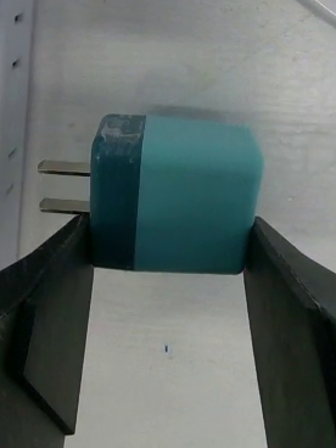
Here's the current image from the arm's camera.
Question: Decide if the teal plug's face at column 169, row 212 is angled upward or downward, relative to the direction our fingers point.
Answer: Up

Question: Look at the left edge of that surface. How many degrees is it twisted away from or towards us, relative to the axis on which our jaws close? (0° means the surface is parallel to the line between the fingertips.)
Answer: Towards by 2 deg

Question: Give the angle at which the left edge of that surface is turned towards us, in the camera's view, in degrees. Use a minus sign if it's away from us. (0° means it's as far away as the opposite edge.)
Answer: 2

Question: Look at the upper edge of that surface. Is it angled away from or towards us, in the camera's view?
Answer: Towards

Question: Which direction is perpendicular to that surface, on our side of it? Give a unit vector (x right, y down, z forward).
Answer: (0.02, 0.46, -0.89)

